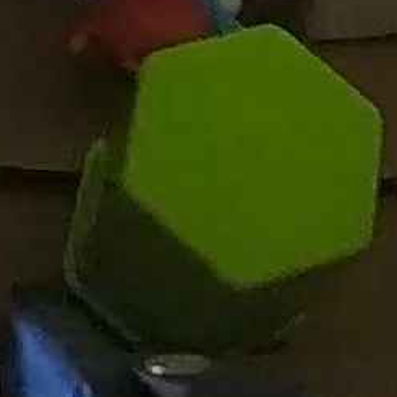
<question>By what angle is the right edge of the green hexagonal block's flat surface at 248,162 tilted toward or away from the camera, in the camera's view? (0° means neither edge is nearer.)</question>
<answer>17 degrees away from the camera</answer>
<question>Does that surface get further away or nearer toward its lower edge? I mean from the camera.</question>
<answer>nearer</answer>
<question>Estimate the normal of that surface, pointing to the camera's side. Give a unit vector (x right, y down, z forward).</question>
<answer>(0.23, -0.37, -0.90)</answer>
